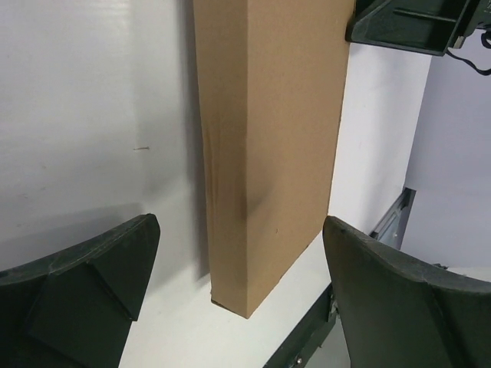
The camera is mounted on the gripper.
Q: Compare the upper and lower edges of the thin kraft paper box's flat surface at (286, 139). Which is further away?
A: lower
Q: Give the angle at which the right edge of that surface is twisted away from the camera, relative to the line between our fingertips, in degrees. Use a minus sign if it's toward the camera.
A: 57
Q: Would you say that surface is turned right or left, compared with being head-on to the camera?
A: right
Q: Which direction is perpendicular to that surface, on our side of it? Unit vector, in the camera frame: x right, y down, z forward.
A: [0.82, 0.23, -0.52]
